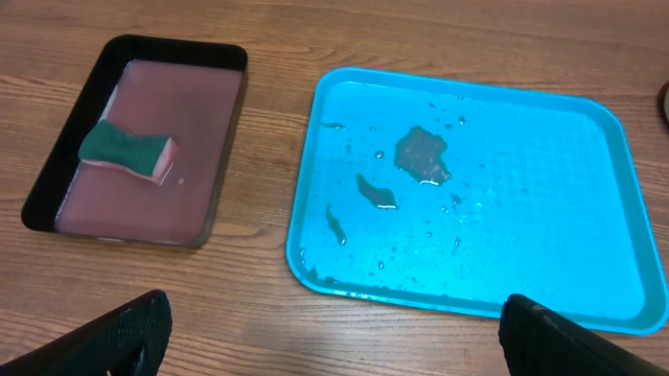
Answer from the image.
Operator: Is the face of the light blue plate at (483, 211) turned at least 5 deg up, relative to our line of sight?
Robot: yes
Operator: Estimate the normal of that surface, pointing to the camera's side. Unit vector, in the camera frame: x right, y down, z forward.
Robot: [0.05, -0.41, -0.91]
